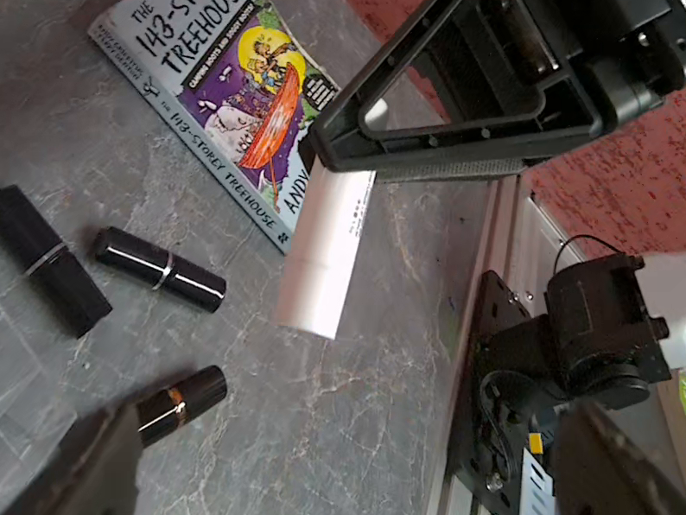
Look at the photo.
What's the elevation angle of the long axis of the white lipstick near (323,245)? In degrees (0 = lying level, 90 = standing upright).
27 degrees.
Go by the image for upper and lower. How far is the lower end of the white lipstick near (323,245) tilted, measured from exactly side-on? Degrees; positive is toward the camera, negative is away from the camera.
7
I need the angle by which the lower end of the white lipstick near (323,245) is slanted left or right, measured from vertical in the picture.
Left by 13 degrees.
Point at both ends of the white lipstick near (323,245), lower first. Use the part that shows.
(302,332) and (342,162)
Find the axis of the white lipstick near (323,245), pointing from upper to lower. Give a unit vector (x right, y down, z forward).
x=-0.24, y=0.97, z=-0.11
